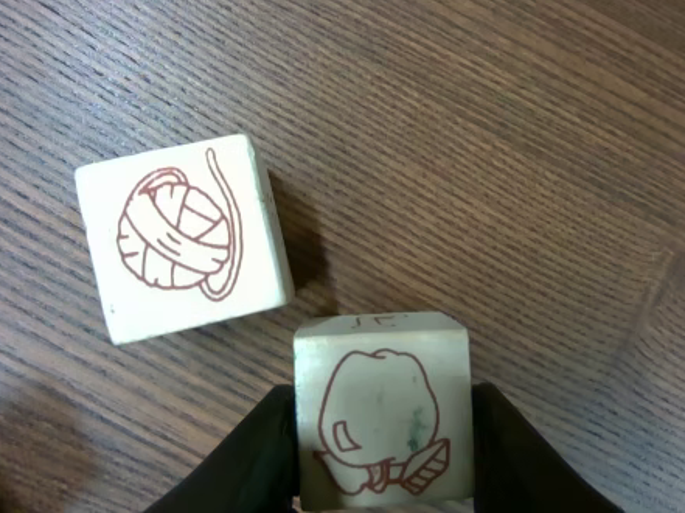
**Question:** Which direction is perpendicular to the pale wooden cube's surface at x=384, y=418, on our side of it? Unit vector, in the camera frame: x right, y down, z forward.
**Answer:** x=0.00, y=0.02, z=-1.00

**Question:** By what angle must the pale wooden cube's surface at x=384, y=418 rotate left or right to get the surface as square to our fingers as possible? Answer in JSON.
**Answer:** {"turn": "left", "degrees": 6}

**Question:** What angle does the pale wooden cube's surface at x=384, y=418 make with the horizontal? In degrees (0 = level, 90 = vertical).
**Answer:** 3°

